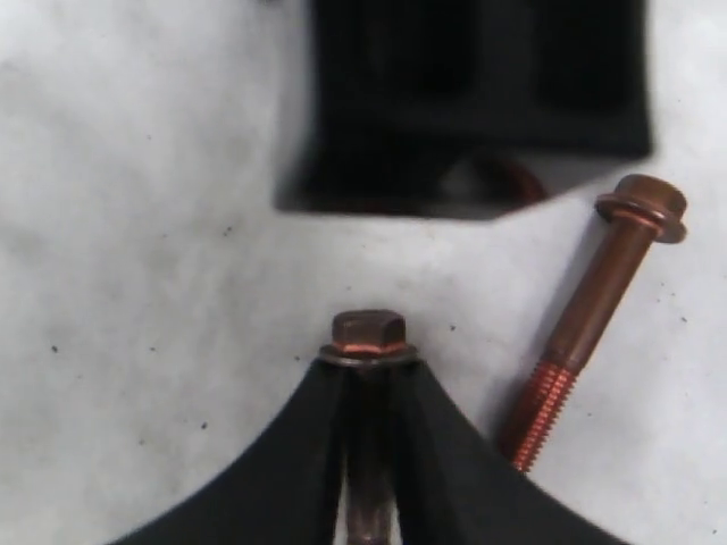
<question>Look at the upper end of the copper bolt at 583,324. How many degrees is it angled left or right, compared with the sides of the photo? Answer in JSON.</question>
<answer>{"direction": "right", "degrees": 29}</answer>
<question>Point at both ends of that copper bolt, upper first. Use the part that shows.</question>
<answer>663,181 and 507,462</answer>
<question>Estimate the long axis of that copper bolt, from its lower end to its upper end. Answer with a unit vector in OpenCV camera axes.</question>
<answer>[0.52, -0.85, 0.06]</answer>
